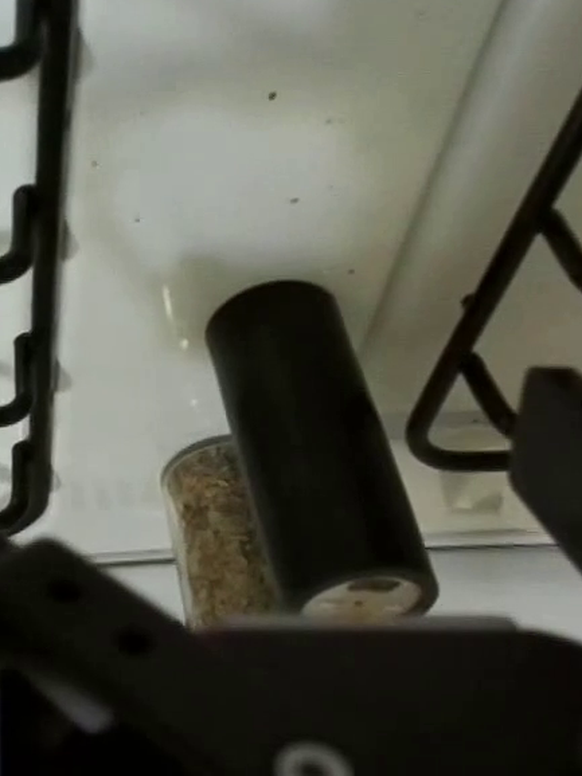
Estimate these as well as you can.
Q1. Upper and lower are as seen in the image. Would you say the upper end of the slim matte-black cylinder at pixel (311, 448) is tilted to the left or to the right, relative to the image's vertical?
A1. to the left

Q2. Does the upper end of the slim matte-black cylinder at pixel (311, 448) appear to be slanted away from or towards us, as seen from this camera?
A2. away from us

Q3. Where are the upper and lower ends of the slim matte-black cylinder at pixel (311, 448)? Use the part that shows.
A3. (259, 285) and (366, 623)

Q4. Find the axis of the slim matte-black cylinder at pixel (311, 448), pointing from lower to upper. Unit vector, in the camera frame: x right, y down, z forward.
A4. [-0.24, -0.82, 0.52]

